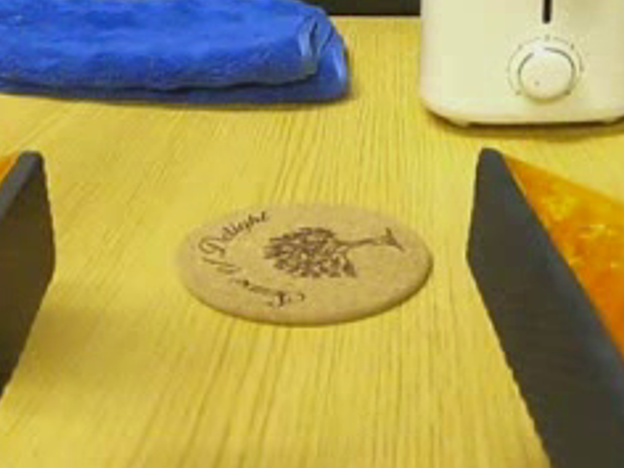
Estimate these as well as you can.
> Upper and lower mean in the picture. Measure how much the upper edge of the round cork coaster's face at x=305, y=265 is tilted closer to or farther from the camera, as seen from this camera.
Farther by 53°
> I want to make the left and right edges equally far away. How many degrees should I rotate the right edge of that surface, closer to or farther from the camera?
Turn it farther from the camera by 2°
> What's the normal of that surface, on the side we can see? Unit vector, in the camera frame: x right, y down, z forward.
(-0.02, -0.82, -0.57)
